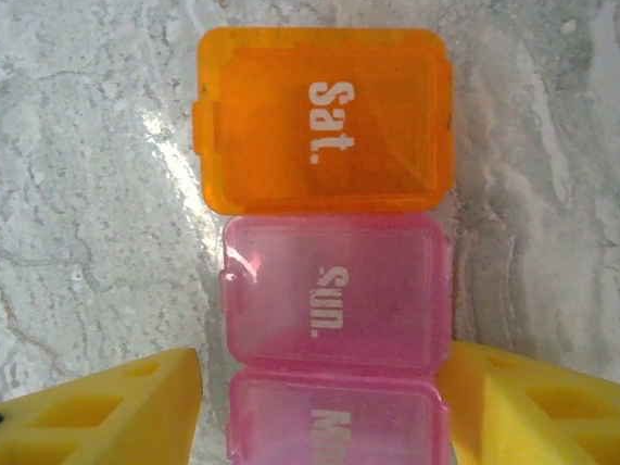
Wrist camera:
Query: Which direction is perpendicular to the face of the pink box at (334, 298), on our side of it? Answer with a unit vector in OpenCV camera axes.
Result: [-0.17, 0.16, -0.97]
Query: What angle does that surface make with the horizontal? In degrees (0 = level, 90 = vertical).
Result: 2°
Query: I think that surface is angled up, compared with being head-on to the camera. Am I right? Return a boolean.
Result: False
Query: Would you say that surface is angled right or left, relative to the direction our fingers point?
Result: Left
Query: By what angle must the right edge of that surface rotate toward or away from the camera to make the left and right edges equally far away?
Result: Turn it away from the camera by 7°
